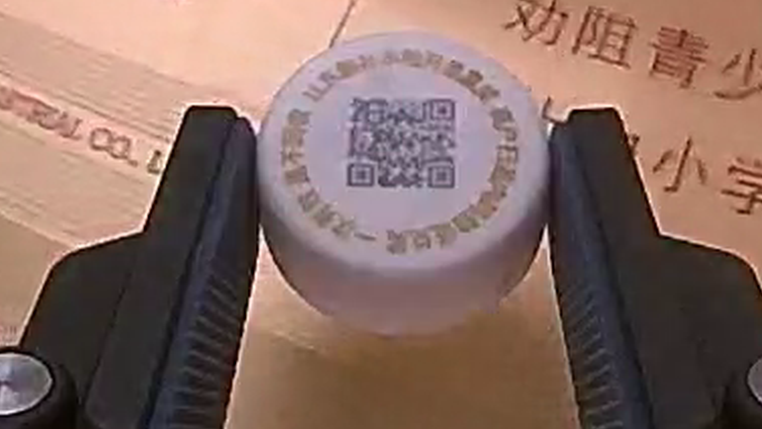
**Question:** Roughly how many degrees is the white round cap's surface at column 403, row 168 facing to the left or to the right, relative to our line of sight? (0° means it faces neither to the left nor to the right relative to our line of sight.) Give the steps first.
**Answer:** Normal (right, down, forward): (-0.03, -0.40, -0.92)
Result: 1° left

